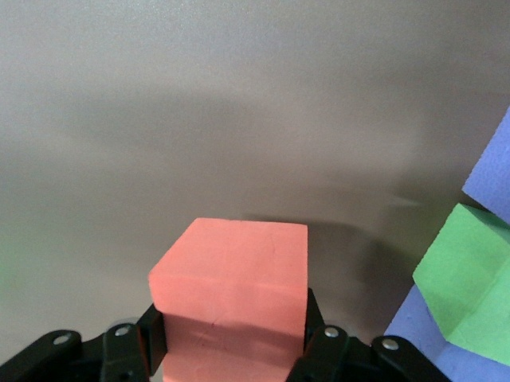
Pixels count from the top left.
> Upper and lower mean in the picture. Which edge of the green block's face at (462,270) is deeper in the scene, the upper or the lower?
The upper edge.
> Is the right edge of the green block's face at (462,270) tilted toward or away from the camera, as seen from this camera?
Toward the camera.
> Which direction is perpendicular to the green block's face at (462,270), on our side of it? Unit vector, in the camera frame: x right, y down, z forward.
(-0.94, -0.34, 0.02)
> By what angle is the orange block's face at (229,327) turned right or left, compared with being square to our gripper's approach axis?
8 degrees left.
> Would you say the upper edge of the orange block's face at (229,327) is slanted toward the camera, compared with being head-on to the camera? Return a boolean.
True
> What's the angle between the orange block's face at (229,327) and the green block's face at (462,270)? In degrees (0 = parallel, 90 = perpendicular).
90 degrees.
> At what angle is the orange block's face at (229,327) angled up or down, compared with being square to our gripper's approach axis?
14 degrees down.
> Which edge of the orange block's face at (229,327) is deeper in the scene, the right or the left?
The left edge.
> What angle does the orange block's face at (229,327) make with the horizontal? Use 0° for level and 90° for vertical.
3 degrees.
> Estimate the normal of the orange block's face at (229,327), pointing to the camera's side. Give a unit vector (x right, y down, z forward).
(-0.14, 0.32, -0.94)
